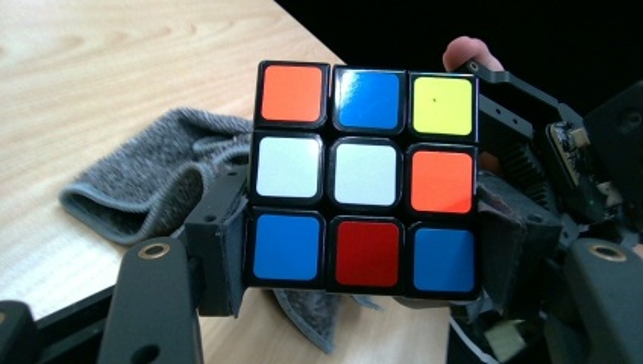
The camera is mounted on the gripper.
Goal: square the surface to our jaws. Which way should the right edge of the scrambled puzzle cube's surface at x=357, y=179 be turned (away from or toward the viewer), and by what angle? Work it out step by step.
Normal (right, down, forward): [-0.05, -0.07, -1.00]
Line between the fingertips: [1.00, 0.00, 0.00]
Result: turn it 3 degrees away from the viewer
